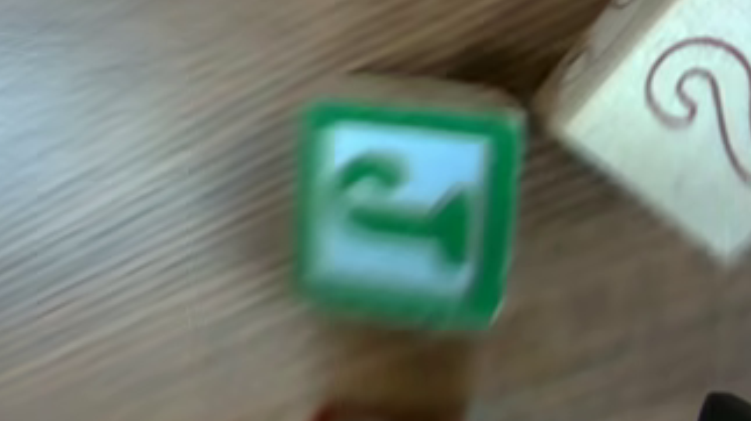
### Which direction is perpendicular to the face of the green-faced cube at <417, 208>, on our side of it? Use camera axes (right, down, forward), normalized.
x=-0.09, y=0.26, z=-0.96

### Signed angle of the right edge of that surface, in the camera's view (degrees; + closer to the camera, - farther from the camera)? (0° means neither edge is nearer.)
2

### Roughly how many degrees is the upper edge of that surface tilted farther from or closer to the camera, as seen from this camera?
15 degrees closer

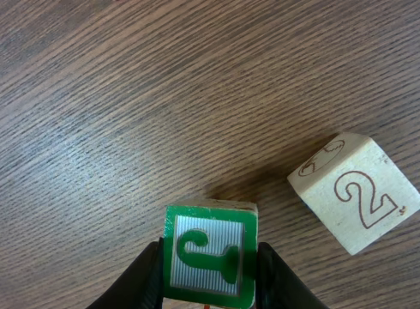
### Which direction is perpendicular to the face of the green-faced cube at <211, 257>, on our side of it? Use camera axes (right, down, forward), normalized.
x=-0.13, y=-0.02, z=-0.99

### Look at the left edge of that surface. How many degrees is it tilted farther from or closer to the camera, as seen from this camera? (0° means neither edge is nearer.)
8 degrees farther

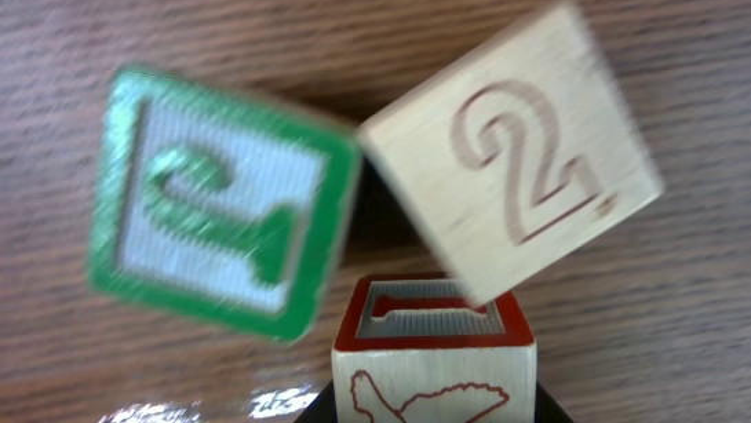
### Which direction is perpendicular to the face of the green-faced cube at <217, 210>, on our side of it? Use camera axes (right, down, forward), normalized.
x=-0.06, y=0.19, z=-0.98

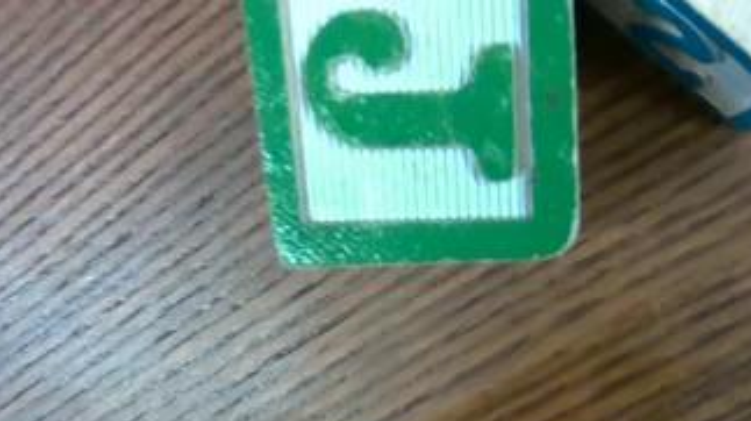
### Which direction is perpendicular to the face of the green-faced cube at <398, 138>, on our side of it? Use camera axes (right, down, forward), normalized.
x=-0.26, y=0.03, z=-0.97

